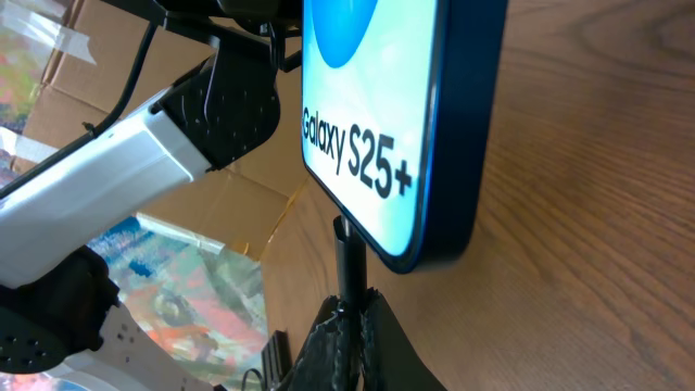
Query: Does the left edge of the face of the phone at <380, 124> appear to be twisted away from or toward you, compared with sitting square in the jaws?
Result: Away
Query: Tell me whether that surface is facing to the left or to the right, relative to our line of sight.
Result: Left
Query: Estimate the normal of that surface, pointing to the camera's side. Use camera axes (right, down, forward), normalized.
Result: x=-0.93, y=0.04, z=-0.36
